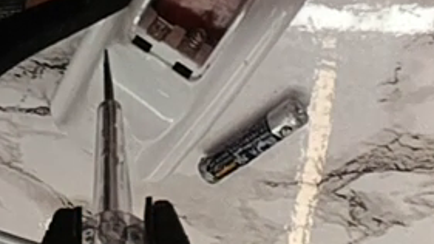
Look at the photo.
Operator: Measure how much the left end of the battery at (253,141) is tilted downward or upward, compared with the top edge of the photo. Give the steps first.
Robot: Ends: left (201,174); right (304,106)
Result: 34° downward
